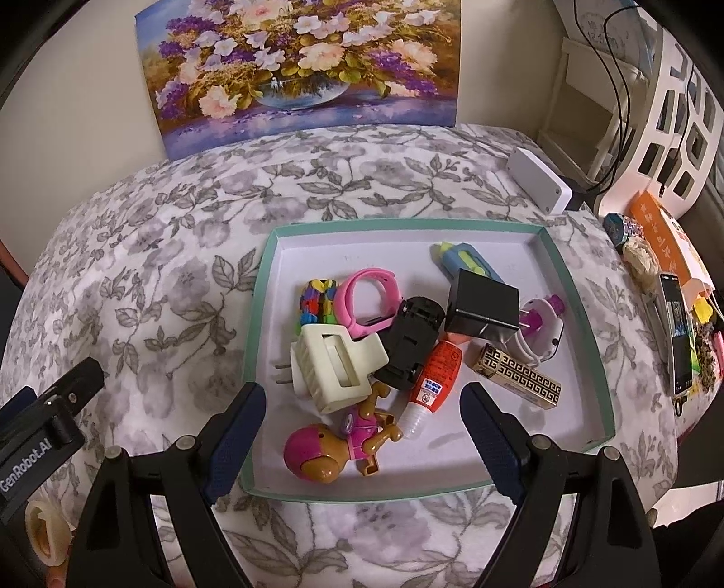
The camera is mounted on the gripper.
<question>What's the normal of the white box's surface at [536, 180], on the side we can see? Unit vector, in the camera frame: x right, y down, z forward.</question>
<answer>[-0.97, 0.14, -0.22]</answer>
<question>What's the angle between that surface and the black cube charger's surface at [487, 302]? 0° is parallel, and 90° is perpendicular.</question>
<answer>87 degrees</answer>
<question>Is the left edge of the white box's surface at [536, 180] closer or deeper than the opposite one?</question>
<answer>Deeper</answer>
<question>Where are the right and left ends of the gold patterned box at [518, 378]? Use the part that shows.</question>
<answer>[558, 401] and [478, 356]</answer>
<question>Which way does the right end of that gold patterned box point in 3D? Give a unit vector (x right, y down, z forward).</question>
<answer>[0.84, 0.45, -0.32]</answer>
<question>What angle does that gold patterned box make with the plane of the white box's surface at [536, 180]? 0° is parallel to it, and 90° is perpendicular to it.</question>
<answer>42 degrees</answer>
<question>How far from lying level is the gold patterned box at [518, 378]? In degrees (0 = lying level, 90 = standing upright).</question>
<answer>0 degrees</answer>
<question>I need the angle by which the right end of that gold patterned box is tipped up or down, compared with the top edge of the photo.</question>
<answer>Down by 30 degrees</answer>
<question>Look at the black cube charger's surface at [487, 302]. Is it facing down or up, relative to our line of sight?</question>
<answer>Up</answer>
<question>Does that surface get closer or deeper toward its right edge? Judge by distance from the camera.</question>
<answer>Deeper</answer>
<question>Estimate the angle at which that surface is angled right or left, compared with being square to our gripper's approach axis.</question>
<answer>Right by 5 degrees</answer>
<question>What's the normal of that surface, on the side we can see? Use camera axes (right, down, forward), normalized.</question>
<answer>[0.07, -0.51, -0.86]</answer>
